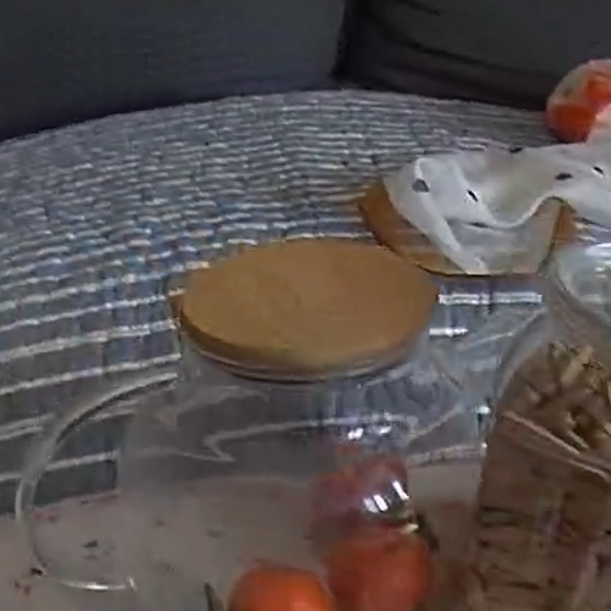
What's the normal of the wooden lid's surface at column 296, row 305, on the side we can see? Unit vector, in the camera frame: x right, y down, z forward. x=0.06, y=-0.86, z=-0.51
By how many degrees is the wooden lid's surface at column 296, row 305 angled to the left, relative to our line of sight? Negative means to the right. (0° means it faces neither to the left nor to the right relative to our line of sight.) -6
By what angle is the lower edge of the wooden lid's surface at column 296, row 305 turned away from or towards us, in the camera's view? 59° towards
